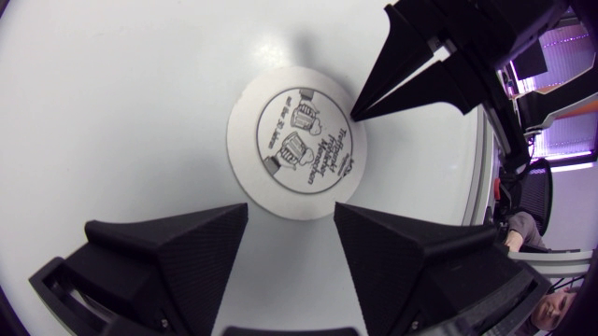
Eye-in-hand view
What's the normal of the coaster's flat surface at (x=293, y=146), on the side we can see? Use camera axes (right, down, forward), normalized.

x=0.44, y=-0.02, z=-0.90

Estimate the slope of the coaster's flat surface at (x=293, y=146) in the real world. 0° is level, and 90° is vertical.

0 deg

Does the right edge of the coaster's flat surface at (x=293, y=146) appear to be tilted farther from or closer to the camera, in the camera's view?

farther from the camera

